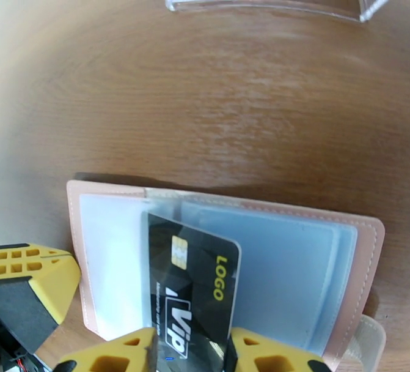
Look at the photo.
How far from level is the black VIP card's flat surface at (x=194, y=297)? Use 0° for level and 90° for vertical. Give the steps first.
Normal (right, down, forward): x=-0.59, y=-0.03, z=-0.81
Up: x=-0.38, y=0.09, z=-0.92
Result: 15 deg

